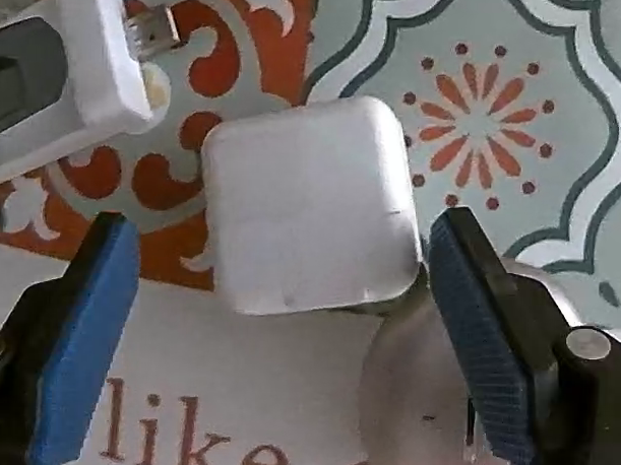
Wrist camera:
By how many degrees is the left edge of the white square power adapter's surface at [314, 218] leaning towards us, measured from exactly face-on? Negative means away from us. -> -10
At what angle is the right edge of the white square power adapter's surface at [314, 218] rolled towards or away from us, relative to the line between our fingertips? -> towards by 14°
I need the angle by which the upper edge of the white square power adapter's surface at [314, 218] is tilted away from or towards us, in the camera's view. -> away by 3°
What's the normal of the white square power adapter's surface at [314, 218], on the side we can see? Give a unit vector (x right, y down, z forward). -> [-0.19, -0.03, -0.98]
